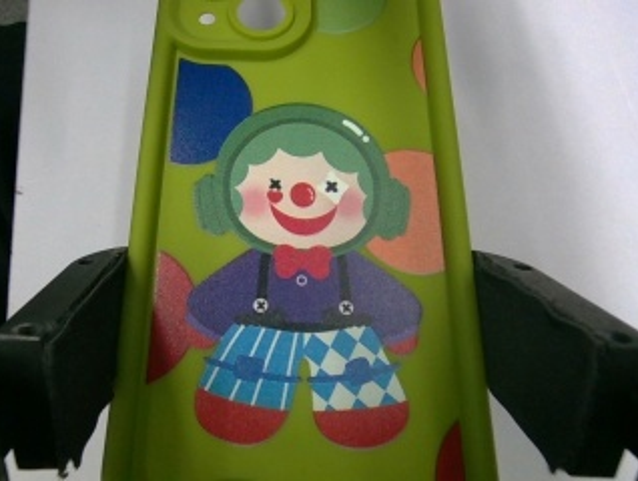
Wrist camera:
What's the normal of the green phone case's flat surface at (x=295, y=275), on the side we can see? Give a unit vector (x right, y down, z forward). x=0.14, y=-0.31, z=-0.94
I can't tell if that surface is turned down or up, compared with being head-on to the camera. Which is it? Up.
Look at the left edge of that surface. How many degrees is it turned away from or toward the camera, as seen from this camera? 5° toward the camera.
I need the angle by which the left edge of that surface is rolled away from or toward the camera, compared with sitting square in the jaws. 1° away from the camera.
